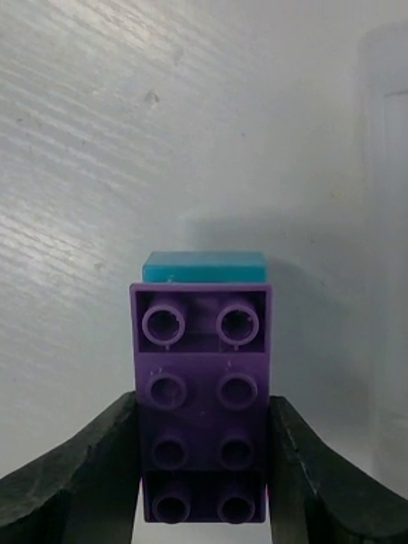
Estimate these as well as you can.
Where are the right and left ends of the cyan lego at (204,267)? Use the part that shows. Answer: (266,268) and (142,267)
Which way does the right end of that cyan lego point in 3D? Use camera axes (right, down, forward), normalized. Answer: (0.99, 0.01, -0.13)
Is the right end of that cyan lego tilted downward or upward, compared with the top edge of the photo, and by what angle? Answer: 0°.
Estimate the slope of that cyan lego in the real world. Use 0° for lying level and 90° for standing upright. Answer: 4°.
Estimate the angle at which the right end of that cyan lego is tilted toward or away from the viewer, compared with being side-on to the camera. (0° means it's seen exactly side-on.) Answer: Toward by 7°.
